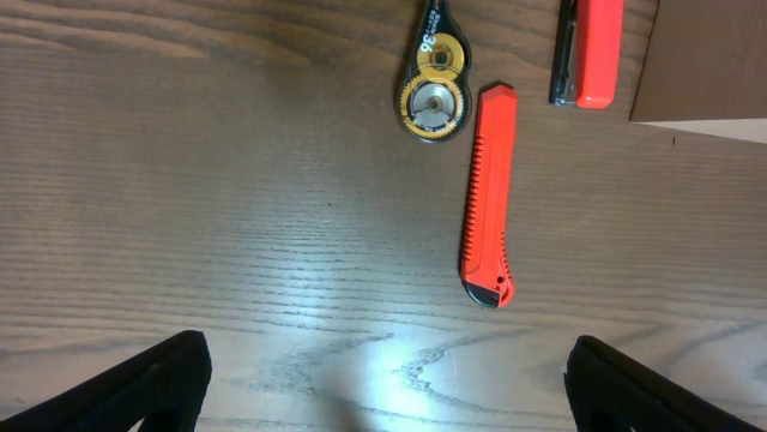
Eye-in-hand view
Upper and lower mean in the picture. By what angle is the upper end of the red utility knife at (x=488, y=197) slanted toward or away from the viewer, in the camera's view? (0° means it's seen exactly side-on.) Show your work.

Ends: upper (x=497, y=84); lower (x=479, y=305)
Axis, lower to upper (right, down, forward): x=0.04, y=-0.99, z=-0.15
Result: 6° toward the viewer

